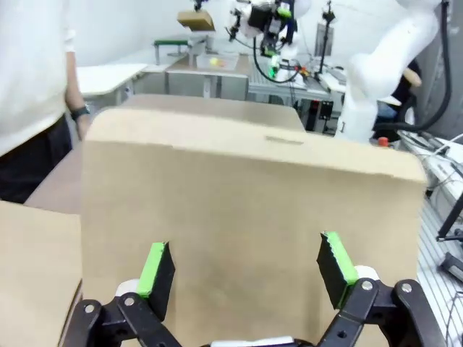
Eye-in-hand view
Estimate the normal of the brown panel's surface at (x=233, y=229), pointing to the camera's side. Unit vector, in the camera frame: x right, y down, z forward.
(0.07, 0.07, -1.00)
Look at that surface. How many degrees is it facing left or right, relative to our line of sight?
Right by 5°
